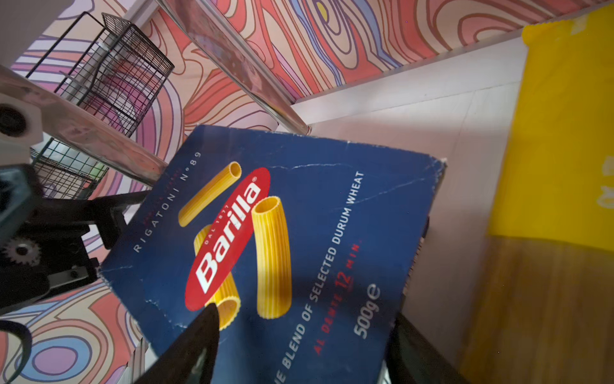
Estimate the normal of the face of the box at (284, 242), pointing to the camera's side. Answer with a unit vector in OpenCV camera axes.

x=-0.39, y=-0.46, z=-0.80

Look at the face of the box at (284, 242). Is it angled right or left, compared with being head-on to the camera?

Left

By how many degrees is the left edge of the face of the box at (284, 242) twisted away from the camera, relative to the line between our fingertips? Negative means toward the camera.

26

